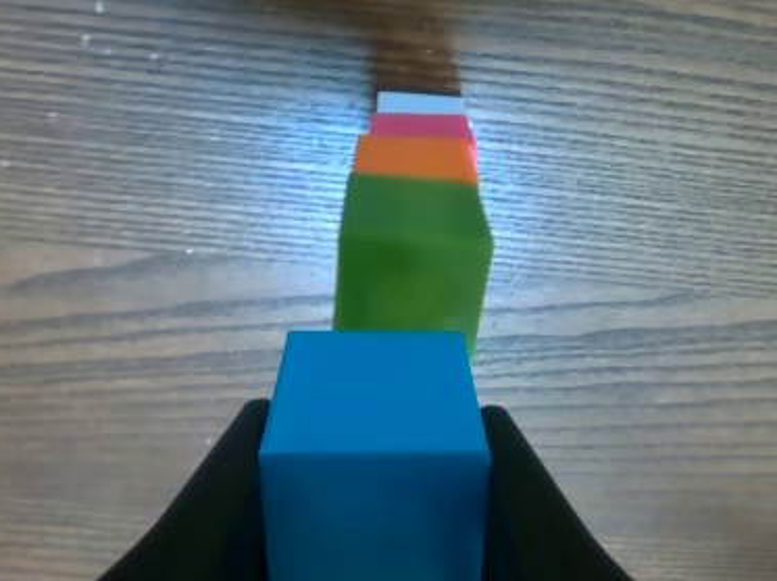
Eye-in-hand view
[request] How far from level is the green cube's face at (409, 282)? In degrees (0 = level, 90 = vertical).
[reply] 10 degrees
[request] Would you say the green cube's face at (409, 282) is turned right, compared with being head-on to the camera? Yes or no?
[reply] No
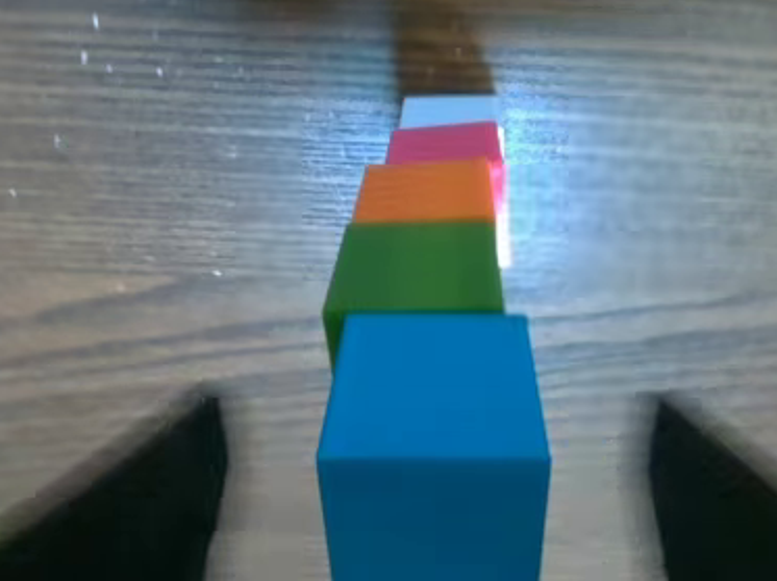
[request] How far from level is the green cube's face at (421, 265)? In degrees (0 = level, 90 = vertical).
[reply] 84 degrees
